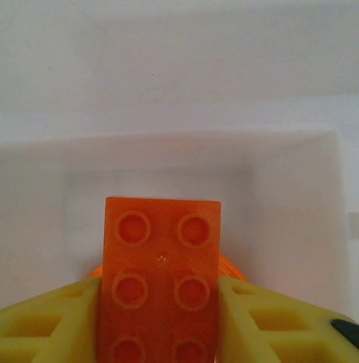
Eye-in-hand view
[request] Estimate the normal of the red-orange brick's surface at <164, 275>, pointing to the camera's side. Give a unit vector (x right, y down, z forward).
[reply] [0.10, -0.05, -0.99]
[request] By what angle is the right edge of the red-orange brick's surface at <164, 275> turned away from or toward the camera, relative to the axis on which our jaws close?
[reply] 1 degree away from the camera.
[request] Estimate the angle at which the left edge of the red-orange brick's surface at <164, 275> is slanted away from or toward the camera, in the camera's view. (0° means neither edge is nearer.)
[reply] 3 degrees toward the camera.
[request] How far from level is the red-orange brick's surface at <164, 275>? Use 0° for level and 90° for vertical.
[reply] 4 degrees.
